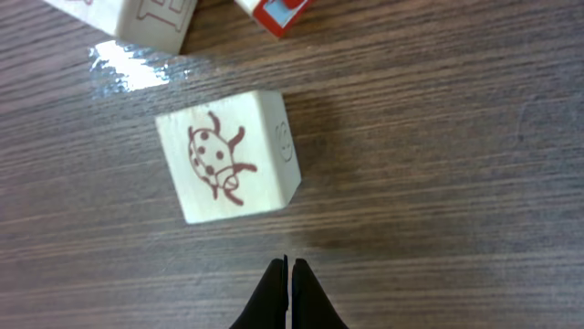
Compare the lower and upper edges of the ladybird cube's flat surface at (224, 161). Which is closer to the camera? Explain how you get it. Normal (right, down, forward): (-0.19, 0.23, -0.95)
Result: The upper edge.
